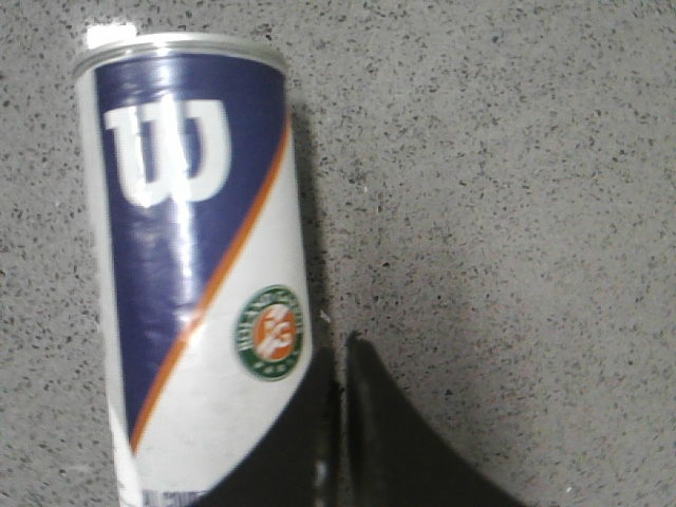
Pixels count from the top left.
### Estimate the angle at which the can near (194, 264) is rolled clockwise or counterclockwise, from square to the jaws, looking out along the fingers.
counterclockwise by 2°

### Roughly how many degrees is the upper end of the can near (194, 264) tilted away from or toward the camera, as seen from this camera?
toward by 5°

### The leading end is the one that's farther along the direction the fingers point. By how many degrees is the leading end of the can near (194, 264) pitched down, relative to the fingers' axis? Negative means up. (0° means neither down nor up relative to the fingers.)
-73

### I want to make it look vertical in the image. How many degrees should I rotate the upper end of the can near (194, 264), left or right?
turn it right by 4°

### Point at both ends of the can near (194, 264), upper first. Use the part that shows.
(175, 32) and (211, 501)

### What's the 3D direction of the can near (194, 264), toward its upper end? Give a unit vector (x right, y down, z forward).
[-0.06, -1.00, -0.08]

